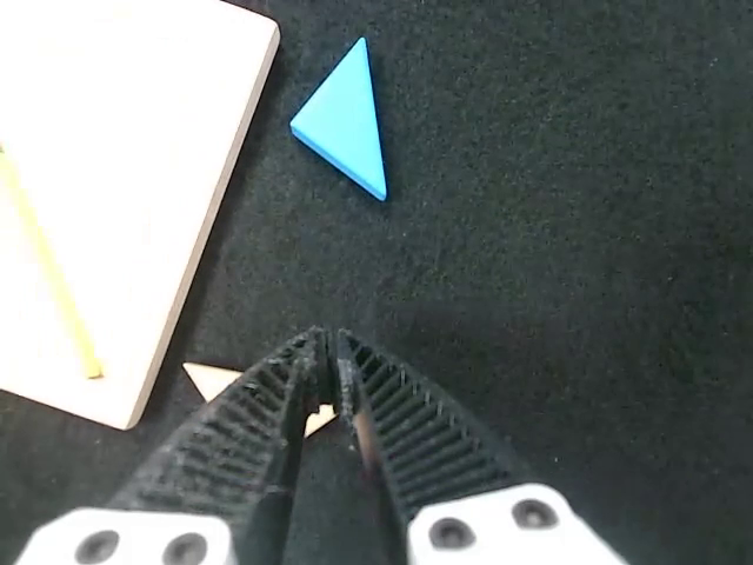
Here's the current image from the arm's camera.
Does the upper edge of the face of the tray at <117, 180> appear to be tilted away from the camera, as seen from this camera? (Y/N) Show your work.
Normal (right, down, forward): [0.04, -0.09, -1.00]
Result: Y

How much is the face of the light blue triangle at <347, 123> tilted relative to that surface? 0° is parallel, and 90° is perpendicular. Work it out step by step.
Normal (right, down, forward): [0.08, -0.07, -0.99]
Other normal: [0.04, -0.09, -1.00]
Result: 3 deg

